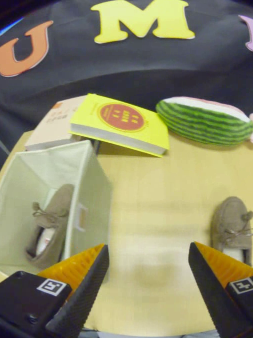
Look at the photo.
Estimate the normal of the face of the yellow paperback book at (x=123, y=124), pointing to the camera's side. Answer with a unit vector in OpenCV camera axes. x=0.32, y=-0.51, z=-0.80
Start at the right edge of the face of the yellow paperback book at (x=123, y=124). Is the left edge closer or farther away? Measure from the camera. Closer
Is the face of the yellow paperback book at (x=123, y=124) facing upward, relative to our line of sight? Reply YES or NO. YES
